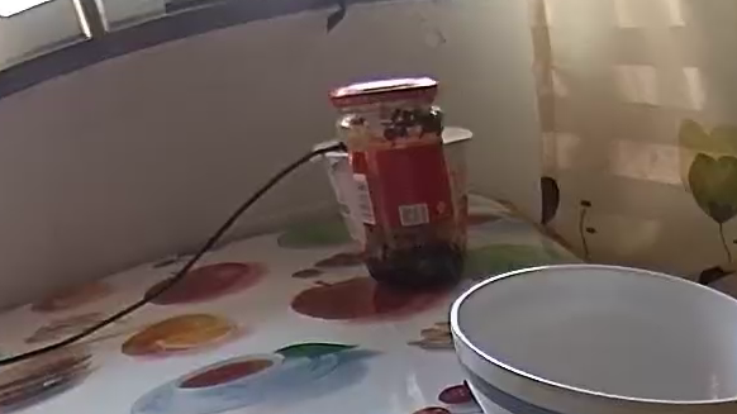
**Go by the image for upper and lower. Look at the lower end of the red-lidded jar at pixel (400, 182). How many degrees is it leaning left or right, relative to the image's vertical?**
right by 10 degrees

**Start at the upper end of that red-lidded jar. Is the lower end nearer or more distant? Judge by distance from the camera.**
more distant

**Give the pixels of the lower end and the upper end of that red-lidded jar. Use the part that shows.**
(417, 287) and (381, 79)

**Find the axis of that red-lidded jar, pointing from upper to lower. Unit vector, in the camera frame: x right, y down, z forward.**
x=0.15, y=0.96, z=0.22

